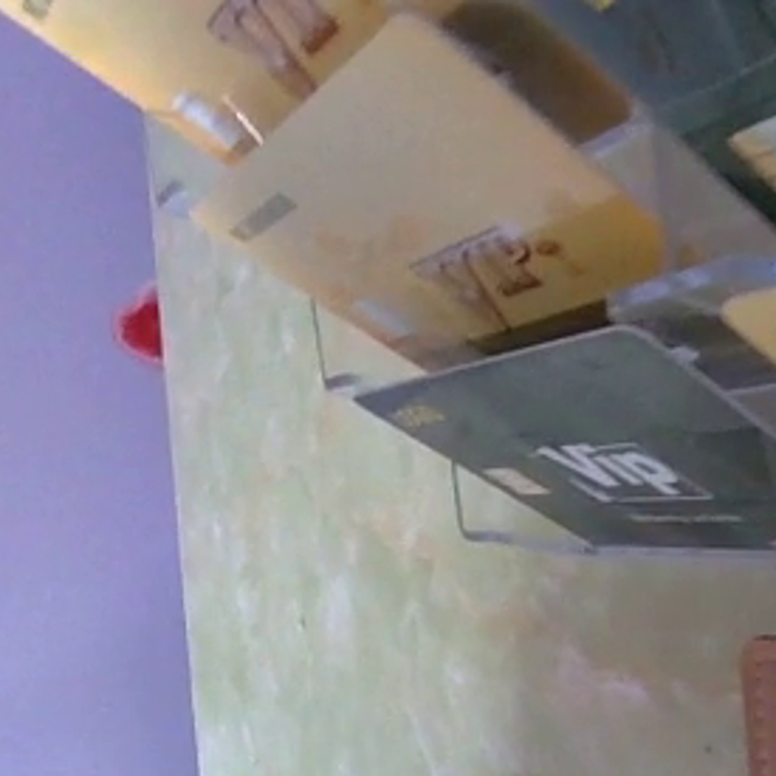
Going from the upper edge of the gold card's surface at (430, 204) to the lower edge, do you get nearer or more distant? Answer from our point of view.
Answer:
more distant
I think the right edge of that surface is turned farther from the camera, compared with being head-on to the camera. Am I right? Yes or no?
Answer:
no
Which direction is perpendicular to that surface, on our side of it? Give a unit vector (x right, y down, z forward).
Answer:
x=-0.46, y=0.85, z=-0.27
